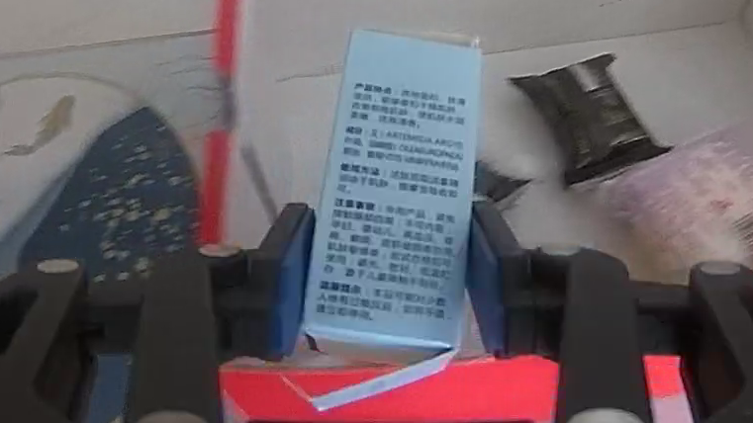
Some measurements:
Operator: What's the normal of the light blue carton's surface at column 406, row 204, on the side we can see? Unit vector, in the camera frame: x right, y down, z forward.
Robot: [0.08, -0.35, -0.93]
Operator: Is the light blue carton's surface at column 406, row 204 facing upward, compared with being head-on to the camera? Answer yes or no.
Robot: yes
